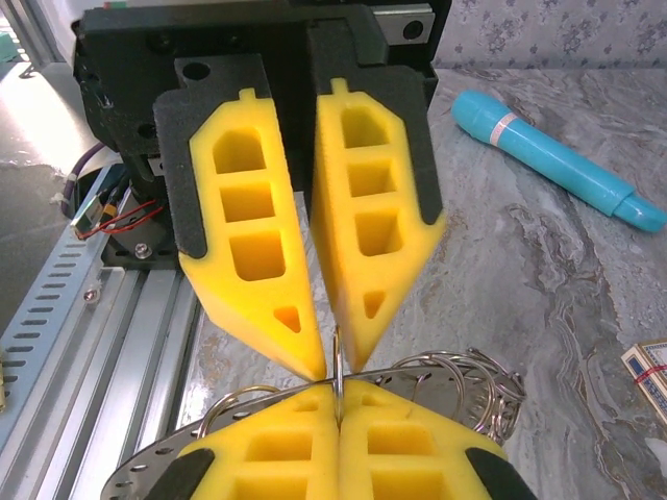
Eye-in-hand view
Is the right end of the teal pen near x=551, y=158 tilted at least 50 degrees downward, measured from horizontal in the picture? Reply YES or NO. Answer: NO
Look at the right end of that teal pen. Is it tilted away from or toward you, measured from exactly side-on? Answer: Toward.
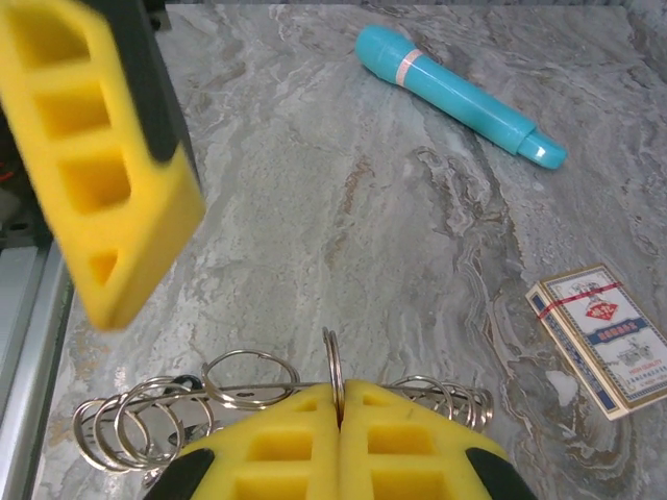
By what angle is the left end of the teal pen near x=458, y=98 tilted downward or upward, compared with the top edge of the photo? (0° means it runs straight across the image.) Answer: 31 degrees up.
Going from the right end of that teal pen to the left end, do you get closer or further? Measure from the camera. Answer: Further.
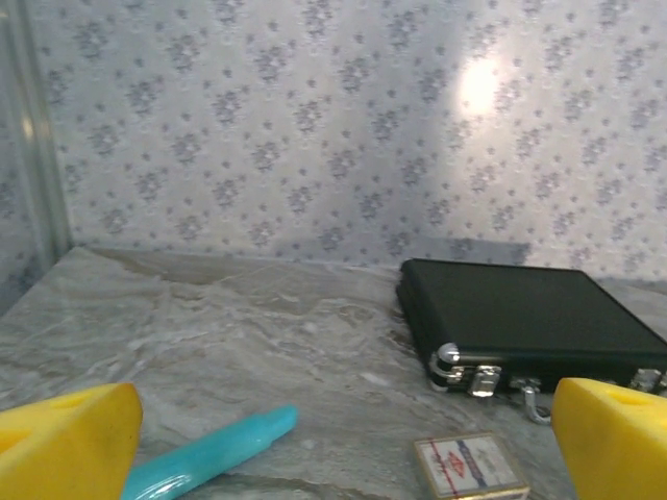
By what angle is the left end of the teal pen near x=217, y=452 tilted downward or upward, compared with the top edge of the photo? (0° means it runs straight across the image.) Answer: 25 degrees down.
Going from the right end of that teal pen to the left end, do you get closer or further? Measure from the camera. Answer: Closer.
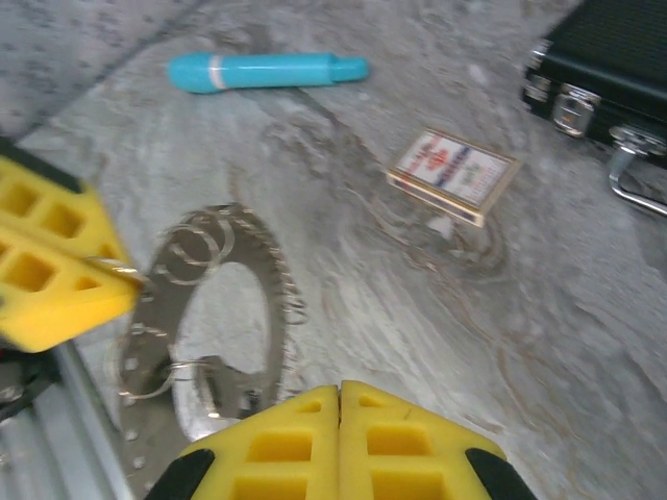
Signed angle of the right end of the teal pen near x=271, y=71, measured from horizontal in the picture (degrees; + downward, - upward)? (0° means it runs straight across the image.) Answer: -1
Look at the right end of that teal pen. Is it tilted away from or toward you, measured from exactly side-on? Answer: Toward.
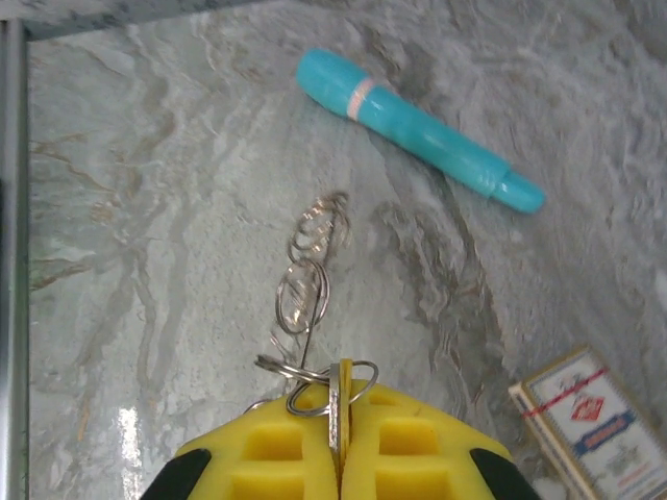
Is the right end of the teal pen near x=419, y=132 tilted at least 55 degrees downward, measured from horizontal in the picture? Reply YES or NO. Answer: NO
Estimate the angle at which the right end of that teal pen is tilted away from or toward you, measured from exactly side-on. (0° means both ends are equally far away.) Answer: 12 degrees toward.
